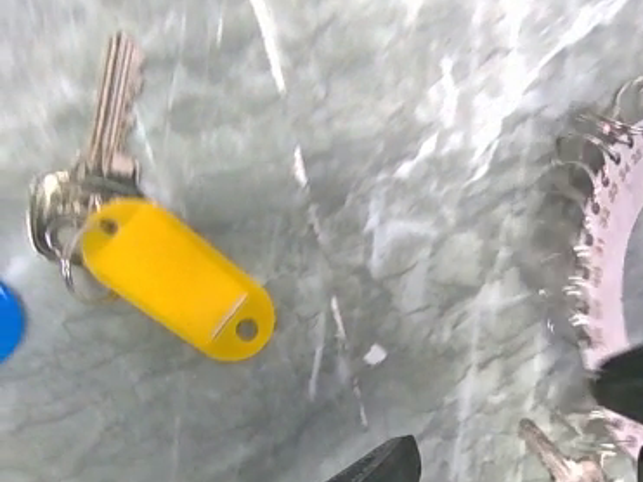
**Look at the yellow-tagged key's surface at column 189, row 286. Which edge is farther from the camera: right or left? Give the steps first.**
Normal (right, down, forward): [0.49, 0.01, -0.87]
Result: Right

